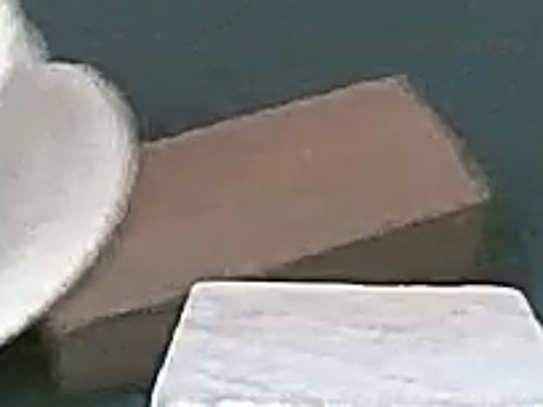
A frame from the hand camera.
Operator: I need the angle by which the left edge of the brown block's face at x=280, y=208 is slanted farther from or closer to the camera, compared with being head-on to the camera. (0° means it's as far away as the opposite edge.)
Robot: Closer by 1°.
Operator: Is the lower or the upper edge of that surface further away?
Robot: Upper.
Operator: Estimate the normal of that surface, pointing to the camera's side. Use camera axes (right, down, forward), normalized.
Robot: (0.00, -0.67, -0.74)
